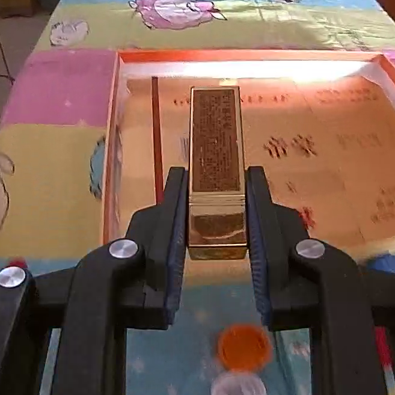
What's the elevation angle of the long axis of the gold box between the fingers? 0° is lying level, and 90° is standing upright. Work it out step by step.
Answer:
Ends: upper (216, 86); lower (217, 259)
Axis, lower to upper (right, down, forward): x=0.02, y=-0.94, z=0.33
Up: x=0.06, y=-0.57, z=-0.82
Result: 15 degrees
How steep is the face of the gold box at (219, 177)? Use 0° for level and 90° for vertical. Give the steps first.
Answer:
Normal (right, down, forward): x=-0.01, y=-0.33, z=-0.94
Up: x=0.06, y=-0.57, z=-0.82
Result: 16 degrees
